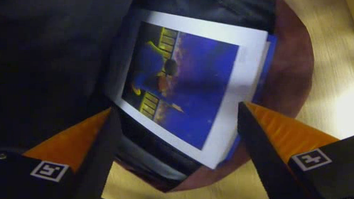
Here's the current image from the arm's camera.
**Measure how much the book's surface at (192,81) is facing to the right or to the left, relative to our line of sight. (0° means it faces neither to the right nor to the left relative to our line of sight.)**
Left by 34 degrees

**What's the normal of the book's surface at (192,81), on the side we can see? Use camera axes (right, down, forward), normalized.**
(-0.62, 0.11, -0.78)

